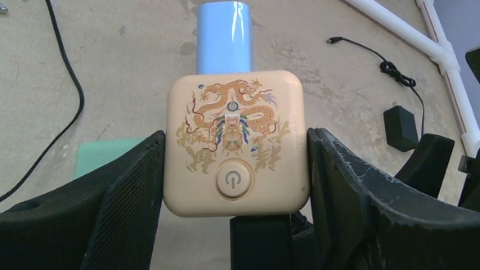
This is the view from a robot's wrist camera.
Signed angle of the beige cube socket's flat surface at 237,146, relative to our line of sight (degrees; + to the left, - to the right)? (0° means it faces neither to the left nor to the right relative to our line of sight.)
7
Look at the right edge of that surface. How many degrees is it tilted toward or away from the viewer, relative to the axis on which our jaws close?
toward the viewer by 4 deg
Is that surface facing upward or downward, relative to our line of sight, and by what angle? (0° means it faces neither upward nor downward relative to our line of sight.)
upward by 7 deg
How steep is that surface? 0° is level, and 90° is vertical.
41 deg
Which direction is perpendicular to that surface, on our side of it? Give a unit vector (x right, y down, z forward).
(-0.11, -0.15, -0.98)
